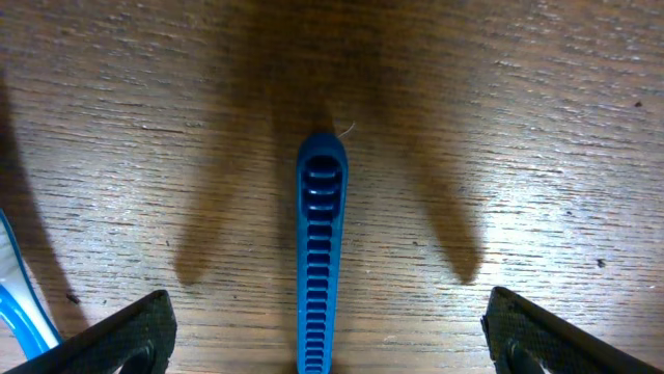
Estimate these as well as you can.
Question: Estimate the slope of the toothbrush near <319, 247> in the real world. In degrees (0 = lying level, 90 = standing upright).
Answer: 1 degree

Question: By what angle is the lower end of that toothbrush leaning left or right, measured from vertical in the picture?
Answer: 1 degree left

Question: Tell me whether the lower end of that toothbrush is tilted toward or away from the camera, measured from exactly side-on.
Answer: away from the camera

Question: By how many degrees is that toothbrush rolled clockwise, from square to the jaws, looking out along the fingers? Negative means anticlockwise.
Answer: 2

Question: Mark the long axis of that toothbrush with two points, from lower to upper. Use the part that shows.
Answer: <317, 373> and <322, 134>

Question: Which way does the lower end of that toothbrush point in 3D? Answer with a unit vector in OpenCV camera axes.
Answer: (-0.04, 0.84, 0.54)

